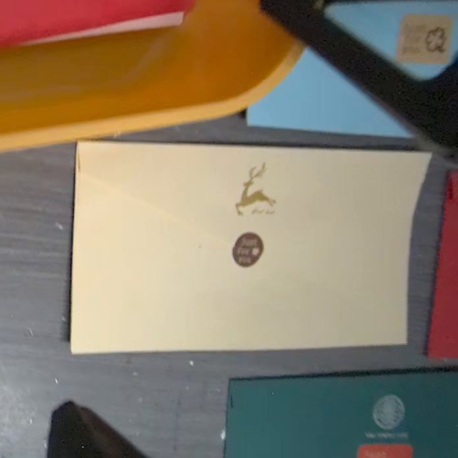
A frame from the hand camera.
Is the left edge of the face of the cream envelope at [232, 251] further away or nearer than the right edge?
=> Nearer
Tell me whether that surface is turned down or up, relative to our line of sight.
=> Down
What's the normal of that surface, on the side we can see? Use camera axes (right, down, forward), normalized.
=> (0.74, 0.13, -0.66)
